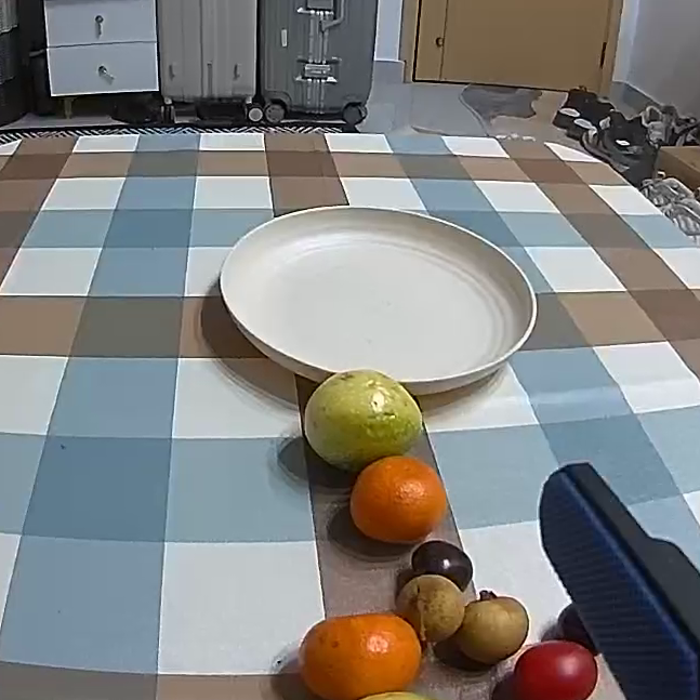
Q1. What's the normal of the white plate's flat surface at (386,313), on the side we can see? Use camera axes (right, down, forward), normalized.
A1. [0.10, -0.76, -0.64]

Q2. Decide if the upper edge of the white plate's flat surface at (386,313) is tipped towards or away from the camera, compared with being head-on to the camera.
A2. Away.

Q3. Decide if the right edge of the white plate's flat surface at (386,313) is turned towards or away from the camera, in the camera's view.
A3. Away.

